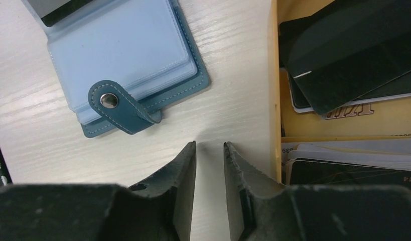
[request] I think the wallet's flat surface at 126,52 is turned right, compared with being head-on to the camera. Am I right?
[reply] no
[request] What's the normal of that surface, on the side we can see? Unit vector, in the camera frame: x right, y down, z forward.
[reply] (-0.19, 0.04, -0.98)
